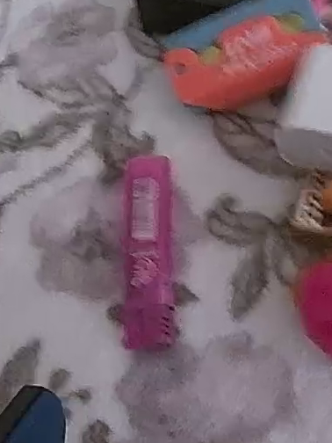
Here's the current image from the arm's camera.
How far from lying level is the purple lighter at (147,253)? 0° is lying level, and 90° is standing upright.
0 degrees
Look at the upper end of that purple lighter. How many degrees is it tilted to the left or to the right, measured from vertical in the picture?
1 degree left
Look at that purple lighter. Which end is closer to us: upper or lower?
Lower
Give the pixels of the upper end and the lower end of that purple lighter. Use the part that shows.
(148,155) and (151,350)
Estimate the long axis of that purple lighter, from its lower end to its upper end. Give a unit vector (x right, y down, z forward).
x=-0.02, y=-0.91, z=0.42
